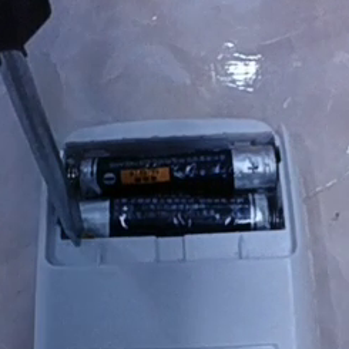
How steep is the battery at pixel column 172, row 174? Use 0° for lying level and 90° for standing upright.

15 degrees

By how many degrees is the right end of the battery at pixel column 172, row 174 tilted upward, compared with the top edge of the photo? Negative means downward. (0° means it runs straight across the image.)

2

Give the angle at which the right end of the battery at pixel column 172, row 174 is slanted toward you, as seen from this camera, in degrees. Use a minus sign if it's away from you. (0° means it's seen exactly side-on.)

2

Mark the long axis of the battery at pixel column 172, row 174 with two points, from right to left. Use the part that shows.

column 277, row 171 and column 68, row 179

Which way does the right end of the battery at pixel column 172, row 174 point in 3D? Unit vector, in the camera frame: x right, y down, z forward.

x=1.00, y=-0.04, z=-0.04

